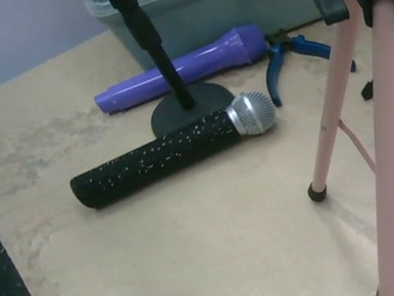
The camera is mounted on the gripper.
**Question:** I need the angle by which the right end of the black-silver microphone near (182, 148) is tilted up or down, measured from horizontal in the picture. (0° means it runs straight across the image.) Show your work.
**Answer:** Ends: right (274, 105); left (76, 197)
Result: 25 degrees up

